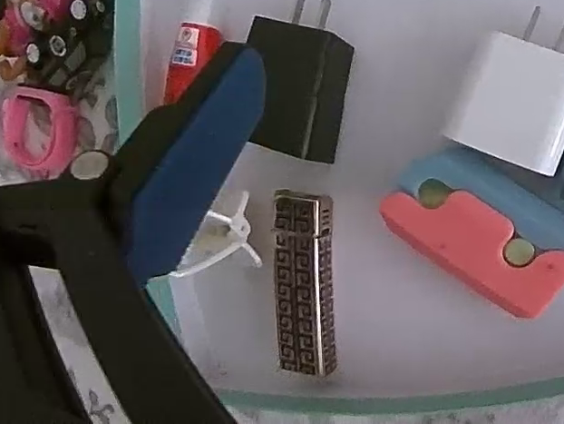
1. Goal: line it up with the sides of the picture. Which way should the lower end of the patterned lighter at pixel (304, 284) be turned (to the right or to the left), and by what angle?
Turn it 1° left.
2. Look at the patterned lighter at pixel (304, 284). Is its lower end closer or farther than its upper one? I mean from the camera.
Farther.
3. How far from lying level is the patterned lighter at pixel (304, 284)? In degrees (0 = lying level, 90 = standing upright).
1°.
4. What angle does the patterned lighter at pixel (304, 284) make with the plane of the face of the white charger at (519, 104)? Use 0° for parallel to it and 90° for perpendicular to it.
1°.
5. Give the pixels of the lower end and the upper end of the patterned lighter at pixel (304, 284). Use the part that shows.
(308, 376) and (303, 191)
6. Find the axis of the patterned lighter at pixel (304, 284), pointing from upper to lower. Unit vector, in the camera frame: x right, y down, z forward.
[-0.05, 0.99, 0.14]
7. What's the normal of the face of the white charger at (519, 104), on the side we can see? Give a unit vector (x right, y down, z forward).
[-0.45, 0.09, -0.89]
